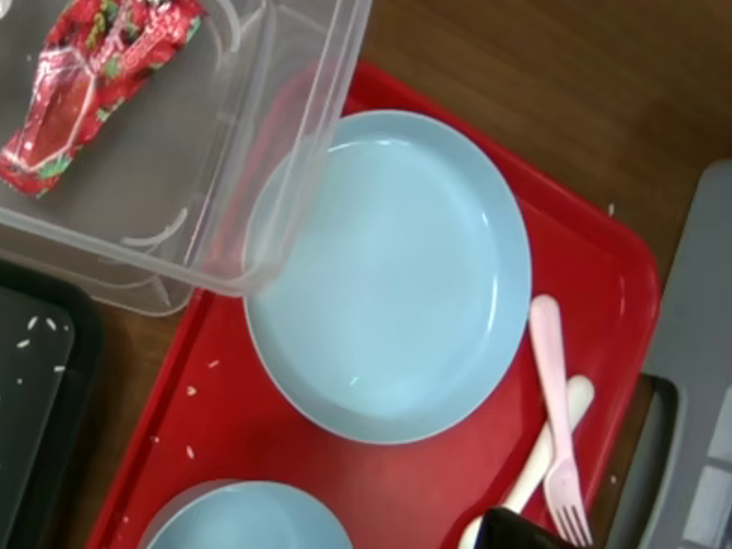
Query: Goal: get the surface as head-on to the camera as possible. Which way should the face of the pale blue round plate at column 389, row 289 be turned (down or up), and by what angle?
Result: Turn it down by 2°.
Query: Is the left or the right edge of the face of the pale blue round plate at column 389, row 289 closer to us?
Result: Left.
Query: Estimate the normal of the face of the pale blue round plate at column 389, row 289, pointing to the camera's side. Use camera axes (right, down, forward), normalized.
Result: x=0.53, y=-0.05, z=-0.85
